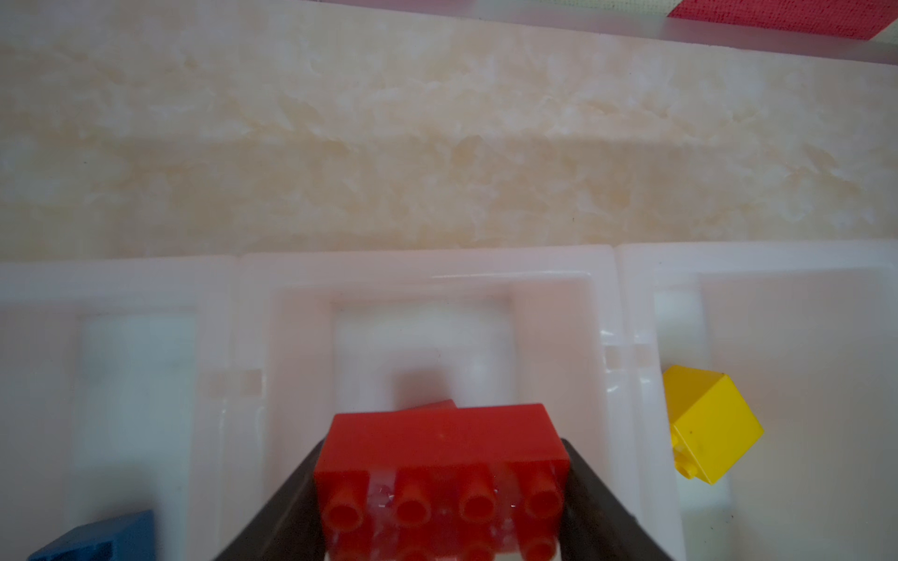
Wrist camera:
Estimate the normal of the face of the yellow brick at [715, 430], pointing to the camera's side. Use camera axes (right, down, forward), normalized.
x=0.12, y=-0.11, z=-0.99
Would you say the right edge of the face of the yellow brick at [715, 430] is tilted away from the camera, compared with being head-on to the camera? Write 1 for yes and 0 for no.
1
